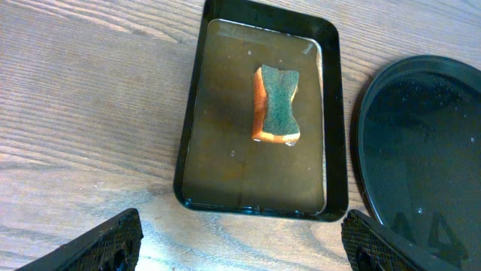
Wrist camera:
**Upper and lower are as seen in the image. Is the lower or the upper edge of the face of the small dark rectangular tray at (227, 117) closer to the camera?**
Lower

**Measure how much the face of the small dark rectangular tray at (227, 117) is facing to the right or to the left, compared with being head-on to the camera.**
Right by 9 deg

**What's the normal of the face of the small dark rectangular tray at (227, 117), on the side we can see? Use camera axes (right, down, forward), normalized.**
(0.20, -0.29, -0.93)

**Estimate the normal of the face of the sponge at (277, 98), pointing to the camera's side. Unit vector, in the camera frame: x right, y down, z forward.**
(0.16, -0.31, -0.94)

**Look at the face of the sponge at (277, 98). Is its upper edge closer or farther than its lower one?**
Farther

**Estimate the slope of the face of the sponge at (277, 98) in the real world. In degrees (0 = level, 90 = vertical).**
2 deg

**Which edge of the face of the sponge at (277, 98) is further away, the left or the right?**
Right

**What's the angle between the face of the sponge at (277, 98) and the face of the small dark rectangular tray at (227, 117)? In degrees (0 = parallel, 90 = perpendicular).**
2 deg

